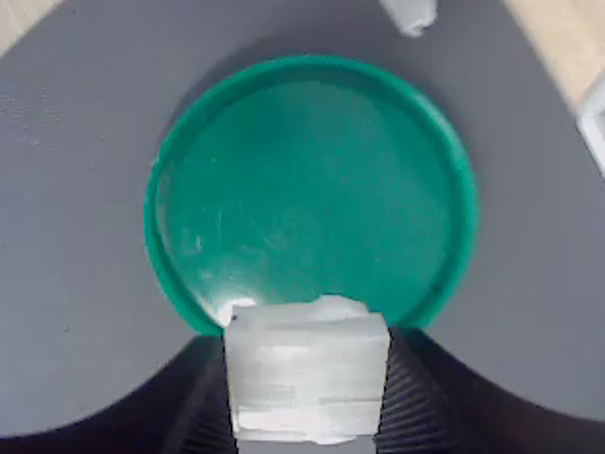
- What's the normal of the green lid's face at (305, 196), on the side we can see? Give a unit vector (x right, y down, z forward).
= [0.13, 0.22, -0.97]
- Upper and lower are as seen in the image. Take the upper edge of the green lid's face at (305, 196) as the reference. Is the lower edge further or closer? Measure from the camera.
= Further.
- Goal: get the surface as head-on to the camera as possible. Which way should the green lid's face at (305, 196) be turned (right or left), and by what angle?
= Turn it left by 8 degrees.
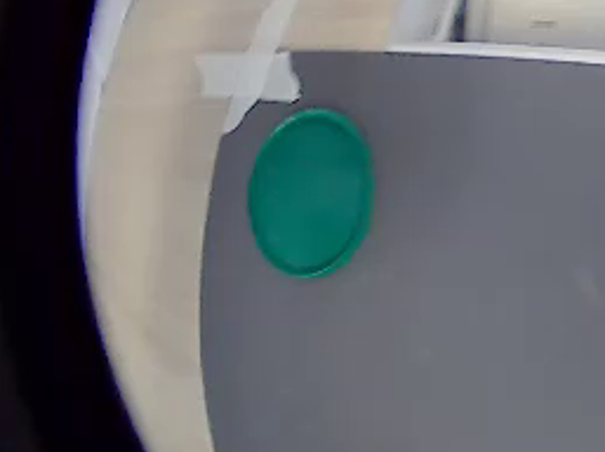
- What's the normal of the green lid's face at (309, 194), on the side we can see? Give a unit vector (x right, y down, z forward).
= [-0.44, -0.28, -0.86]
